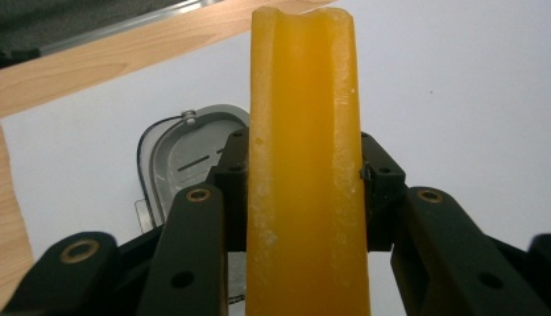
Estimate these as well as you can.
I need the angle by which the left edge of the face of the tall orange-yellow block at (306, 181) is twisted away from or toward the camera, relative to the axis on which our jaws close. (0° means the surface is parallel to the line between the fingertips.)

1 degree toward.

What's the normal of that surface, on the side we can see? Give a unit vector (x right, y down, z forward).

(0.01, -0.22, -0.98)

